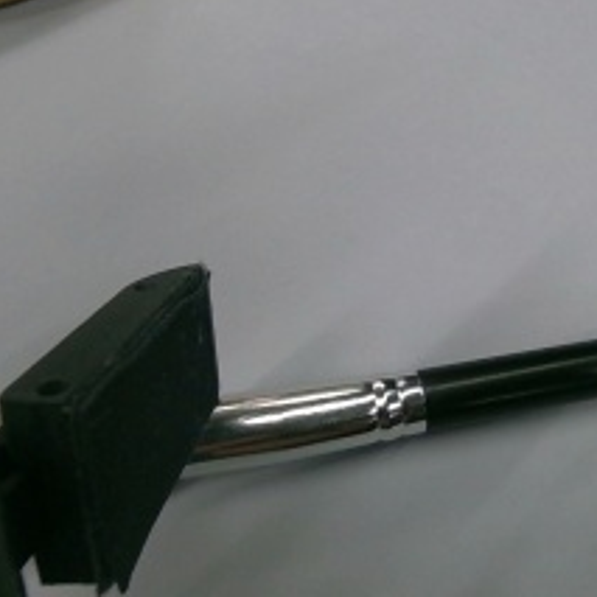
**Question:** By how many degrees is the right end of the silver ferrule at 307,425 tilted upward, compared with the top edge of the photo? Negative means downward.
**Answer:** 9

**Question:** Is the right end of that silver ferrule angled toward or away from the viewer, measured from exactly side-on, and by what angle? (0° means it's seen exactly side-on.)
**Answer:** 1 degree toward the viewer

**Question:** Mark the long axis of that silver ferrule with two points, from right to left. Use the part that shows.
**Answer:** 425,406 and 180,445

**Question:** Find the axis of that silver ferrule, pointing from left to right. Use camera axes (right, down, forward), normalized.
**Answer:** [0.99, -0.13, -0.01]

